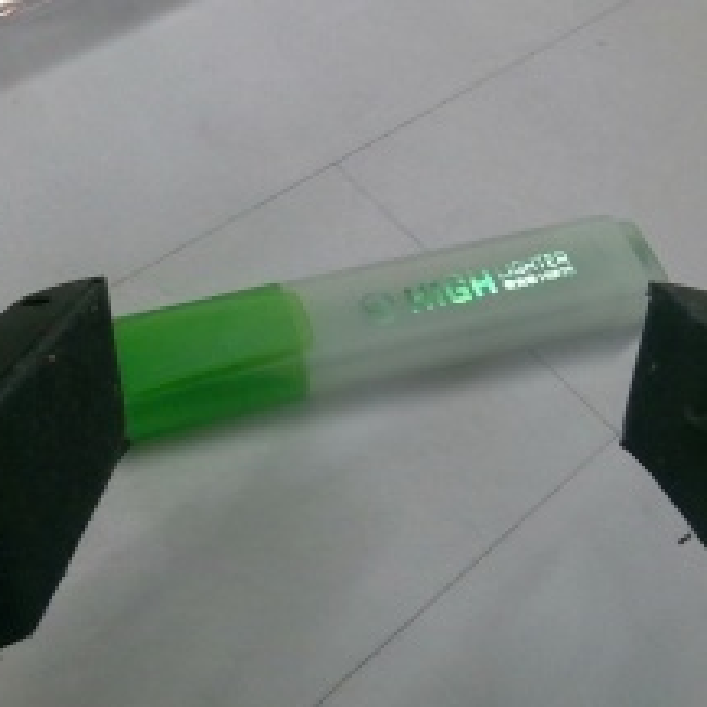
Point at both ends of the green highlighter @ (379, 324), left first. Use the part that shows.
(116, 385) and (660, 259)
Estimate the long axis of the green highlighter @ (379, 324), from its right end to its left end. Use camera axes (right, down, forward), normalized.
(-0.94, 0.22, -0.26)
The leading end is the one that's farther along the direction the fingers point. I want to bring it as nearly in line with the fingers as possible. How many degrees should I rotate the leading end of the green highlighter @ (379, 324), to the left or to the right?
turn it 74 degrees to the left
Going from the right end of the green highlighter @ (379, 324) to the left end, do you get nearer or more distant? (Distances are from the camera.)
nearer
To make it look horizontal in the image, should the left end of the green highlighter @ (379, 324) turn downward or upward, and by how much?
turn it 13 degrees upward
